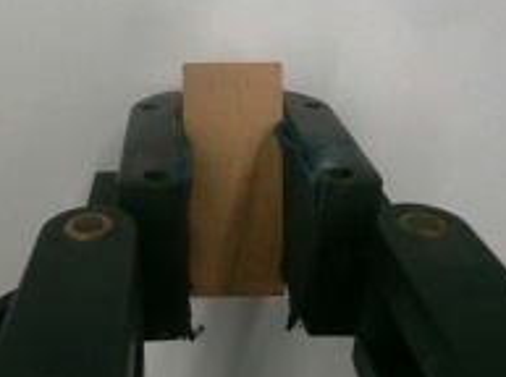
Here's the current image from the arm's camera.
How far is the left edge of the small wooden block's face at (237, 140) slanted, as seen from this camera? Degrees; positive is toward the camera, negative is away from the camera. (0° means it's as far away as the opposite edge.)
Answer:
2
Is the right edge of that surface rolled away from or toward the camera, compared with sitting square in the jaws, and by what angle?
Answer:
toward by 2 degrees
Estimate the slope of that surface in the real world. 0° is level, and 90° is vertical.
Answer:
3 degrees
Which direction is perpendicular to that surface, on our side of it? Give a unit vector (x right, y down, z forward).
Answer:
x=0.07, y=0.00, z=-1.00
